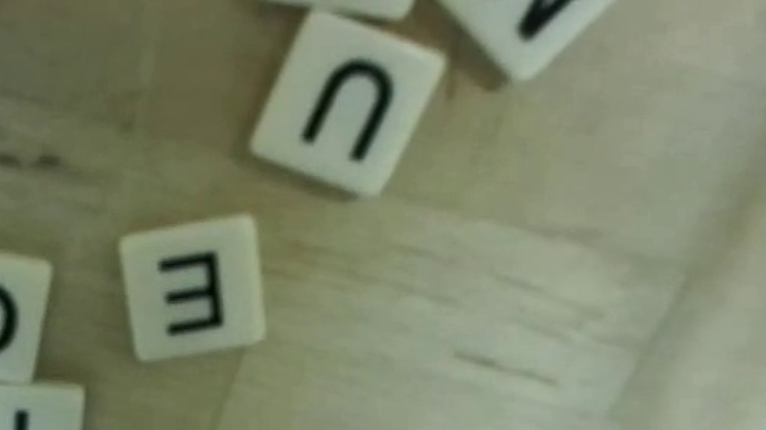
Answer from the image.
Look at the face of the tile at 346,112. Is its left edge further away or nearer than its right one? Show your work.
Normal (right, down, forward): [0.22, 0.22, -0.95]
Result: nearer
